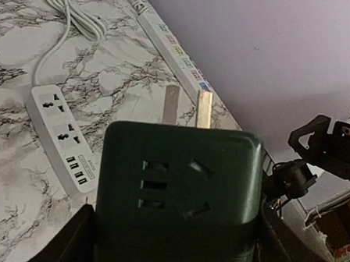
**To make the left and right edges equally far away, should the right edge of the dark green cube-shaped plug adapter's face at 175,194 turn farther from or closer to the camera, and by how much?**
turn it 4° farther from the camera

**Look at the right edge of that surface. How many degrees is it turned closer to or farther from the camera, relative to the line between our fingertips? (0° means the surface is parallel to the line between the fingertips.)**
4° closer

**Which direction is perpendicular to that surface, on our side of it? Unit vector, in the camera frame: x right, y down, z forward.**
[-0.07, -0.10, -0.99]

